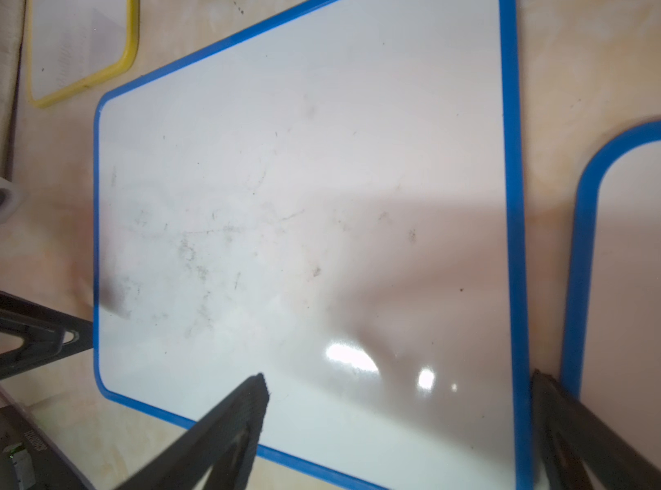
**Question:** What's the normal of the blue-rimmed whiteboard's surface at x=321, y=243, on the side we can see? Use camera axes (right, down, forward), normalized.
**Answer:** x=-0.59, y=0.01, z=-0.81

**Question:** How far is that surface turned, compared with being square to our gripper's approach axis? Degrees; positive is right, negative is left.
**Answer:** -26

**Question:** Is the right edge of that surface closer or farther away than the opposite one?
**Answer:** closer

